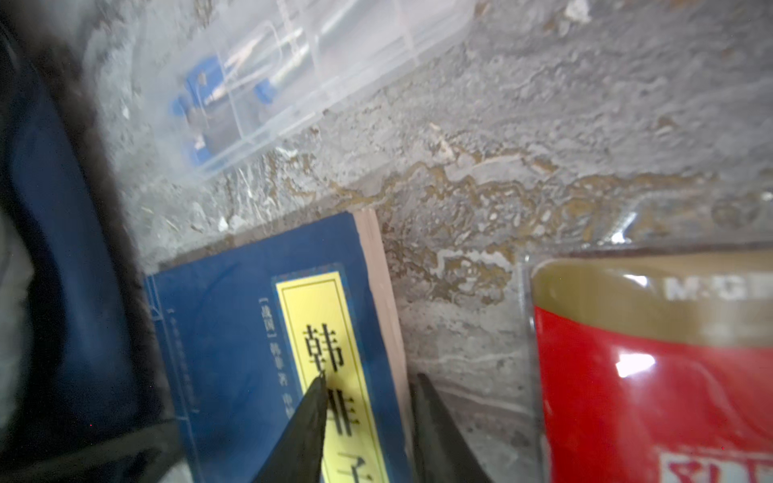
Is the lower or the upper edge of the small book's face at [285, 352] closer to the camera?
the upper edge

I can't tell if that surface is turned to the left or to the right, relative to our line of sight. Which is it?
to the left

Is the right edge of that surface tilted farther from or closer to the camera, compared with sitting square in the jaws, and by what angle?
closer to the camera by 25 degrees

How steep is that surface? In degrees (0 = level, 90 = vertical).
3 degrees

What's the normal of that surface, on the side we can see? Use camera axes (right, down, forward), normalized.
(-0.35, 0.14, -0.93)

